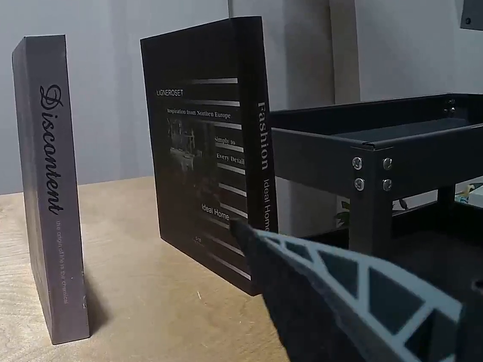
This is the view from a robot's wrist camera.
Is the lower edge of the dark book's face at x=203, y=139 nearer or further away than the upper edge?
further away
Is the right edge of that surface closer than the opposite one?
yes
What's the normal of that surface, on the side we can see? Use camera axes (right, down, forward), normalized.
[-0.76, 0.21, -0.61]
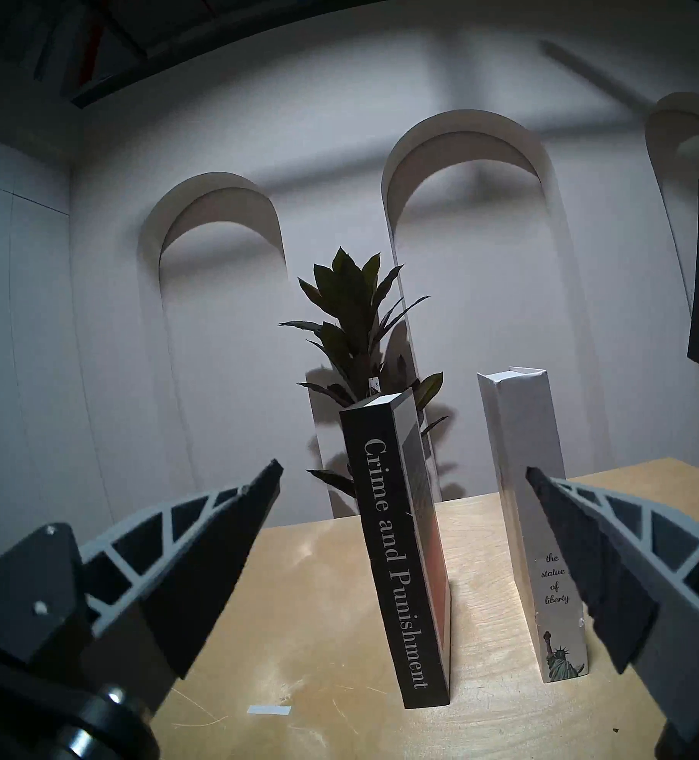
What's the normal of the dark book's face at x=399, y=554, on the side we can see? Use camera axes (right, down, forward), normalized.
[-0.18, 0.03, -0.98]
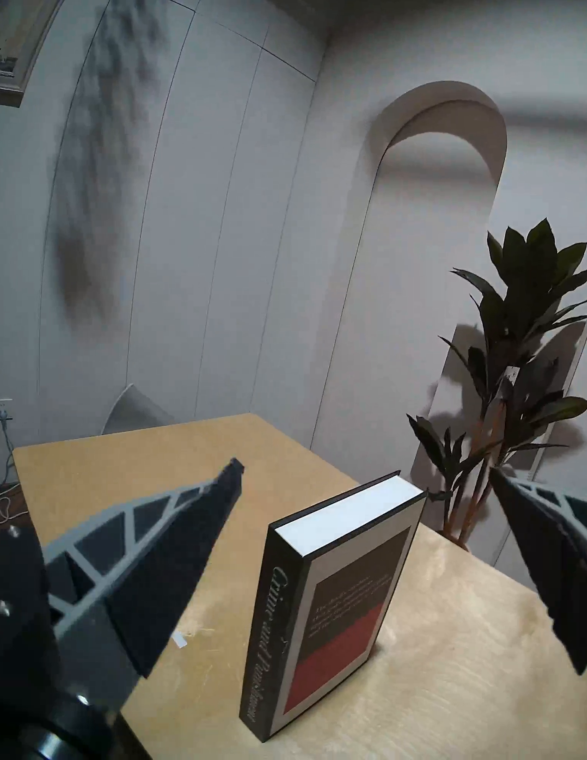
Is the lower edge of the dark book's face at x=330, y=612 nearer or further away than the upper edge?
further away
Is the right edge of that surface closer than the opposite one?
no
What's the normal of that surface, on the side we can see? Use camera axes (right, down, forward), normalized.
[0.60, 0.35, -0.72]
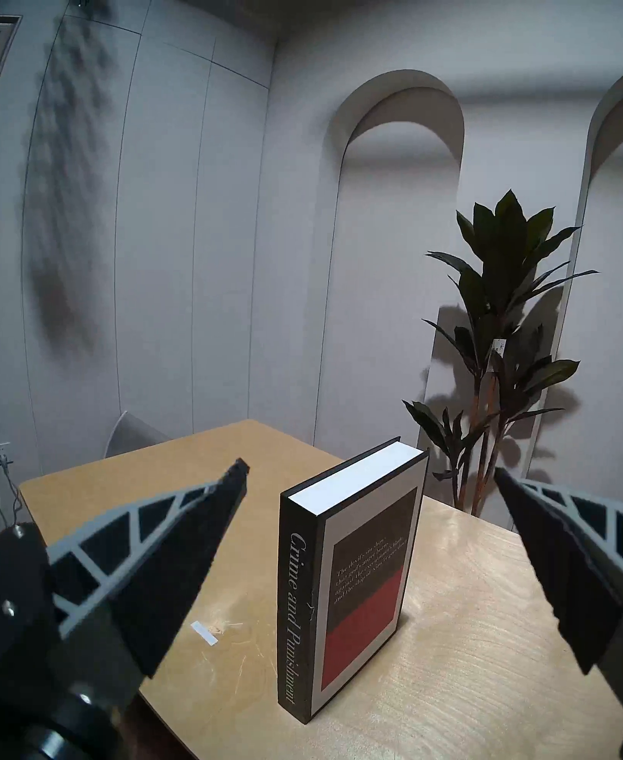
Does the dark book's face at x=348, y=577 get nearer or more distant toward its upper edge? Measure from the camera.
nearer
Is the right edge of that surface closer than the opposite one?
no
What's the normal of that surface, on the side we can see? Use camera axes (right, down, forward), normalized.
[0.69, 0.24, -0.68]
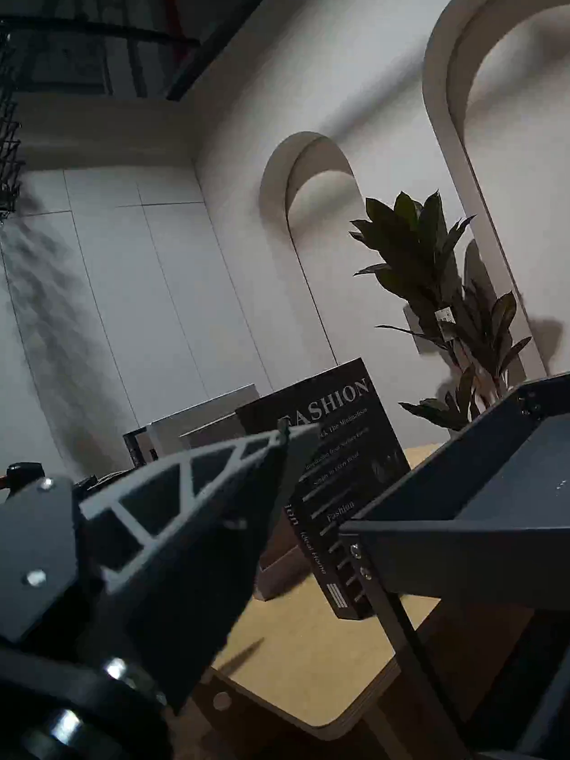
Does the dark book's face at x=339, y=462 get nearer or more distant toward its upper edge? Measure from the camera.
more distant
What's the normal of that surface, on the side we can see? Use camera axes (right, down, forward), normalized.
[0.54, -0.26, -0.80]
